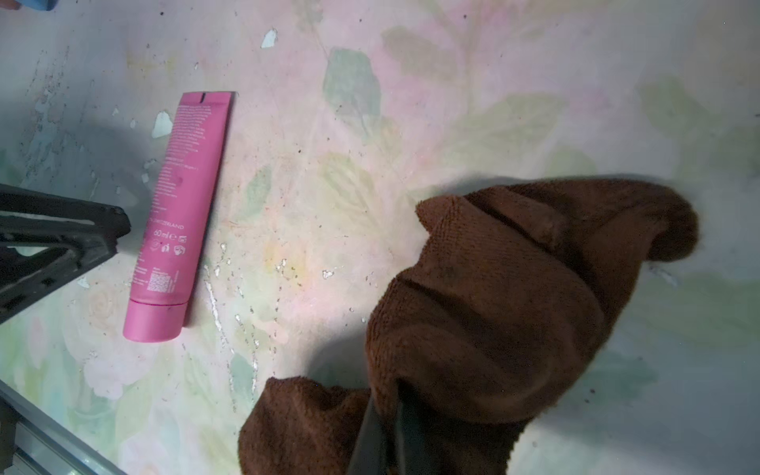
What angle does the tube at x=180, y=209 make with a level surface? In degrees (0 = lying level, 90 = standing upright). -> 6°.
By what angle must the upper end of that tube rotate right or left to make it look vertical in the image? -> Turn it 13° left.
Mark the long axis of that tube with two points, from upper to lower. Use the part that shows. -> x=210, y=82 and x=149, y=342
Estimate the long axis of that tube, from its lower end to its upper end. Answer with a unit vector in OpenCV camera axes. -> [0.22, -0.97, 0.06]
